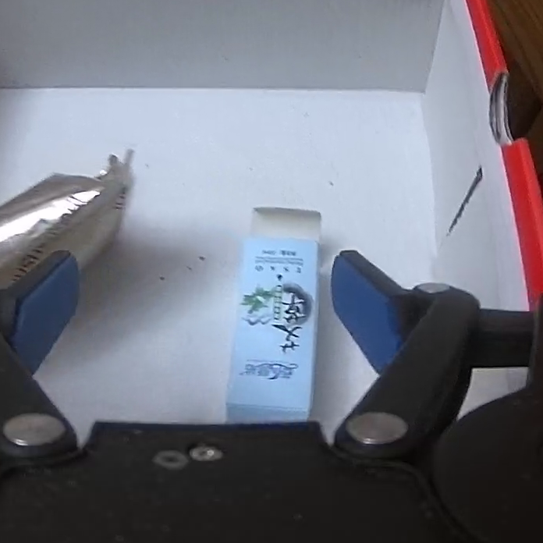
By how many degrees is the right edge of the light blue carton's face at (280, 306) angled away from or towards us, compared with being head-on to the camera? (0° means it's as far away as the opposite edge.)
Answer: 0°.
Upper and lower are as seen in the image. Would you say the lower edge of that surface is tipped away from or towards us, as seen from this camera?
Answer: Towards.
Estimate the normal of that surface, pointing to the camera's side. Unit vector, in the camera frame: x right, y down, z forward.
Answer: x=-0.01, y=-0.44, z=-0.90
